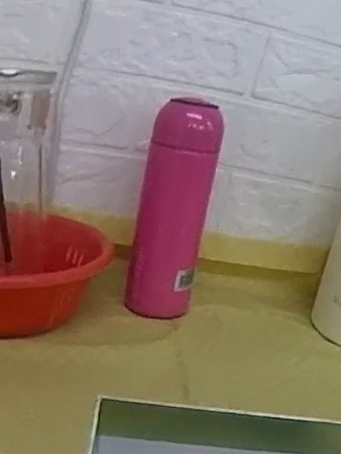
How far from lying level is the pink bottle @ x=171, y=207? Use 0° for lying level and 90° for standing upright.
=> 87°.
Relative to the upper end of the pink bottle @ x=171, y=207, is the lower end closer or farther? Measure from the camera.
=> Farther.
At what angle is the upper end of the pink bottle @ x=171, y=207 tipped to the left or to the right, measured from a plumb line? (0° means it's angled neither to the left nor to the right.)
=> To the left by 2°.
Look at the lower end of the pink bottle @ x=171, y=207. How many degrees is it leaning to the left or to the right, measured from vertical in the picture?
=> To the left by 9°.
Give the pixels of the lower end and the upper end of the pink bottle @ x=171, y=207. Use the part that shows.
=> x=155, y=317 and x=192, y=98
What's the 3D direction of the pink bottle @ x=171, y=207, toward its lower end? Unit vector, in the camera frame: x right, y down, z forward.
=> x=-0.14, y=0.96, z=0.23
